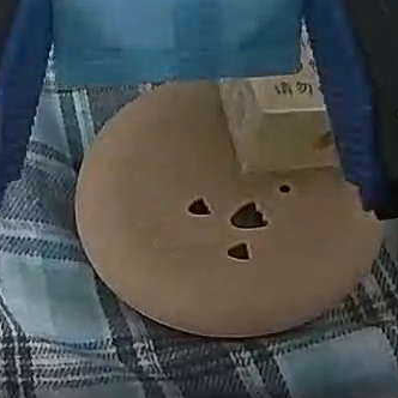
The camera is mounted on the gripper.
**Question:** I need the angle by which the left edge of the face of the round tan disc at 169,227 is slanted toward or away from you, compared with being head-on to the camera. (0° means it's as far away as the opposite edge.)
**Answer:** 0°

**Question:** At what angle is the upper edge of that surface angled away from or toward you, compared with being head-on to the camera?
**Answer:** 20° away from me

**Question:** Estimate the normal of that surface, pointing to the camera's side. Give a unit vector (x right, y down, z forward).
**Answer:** x=0.02, y=-0.39, z=-0.92

